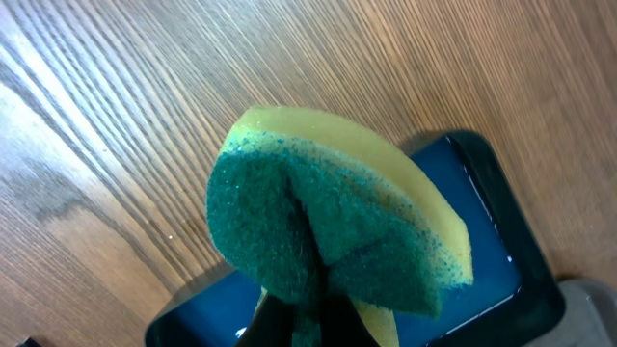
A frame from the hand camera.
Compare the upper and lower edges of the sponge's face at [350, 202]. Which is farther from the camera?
The lower edge.
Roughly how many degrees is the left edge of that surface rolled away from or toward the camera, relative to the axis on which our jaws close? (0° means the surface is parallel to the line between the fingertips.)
2 degrees away from the camera.
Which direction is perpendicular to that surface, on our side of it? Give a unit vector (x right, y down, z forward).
x=-0.04, y=0.28, z=-0.96
